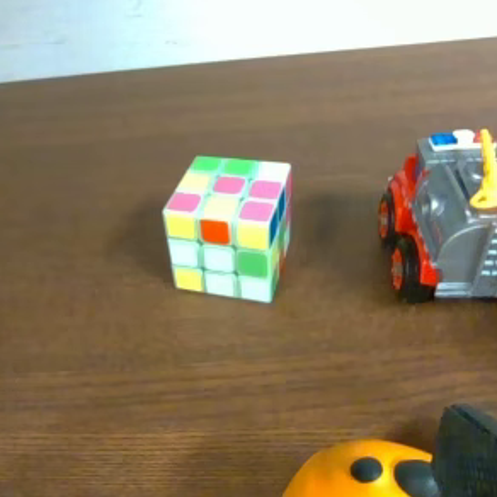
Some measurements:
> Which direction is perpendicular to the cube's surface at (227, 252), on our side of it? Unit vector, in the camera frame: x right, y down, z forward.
(-0.24, 0.65, -0.72)
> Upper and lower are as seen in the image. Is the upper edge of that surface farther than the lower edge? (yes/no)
No.
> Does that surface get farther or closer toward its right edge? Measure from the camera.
Closer.
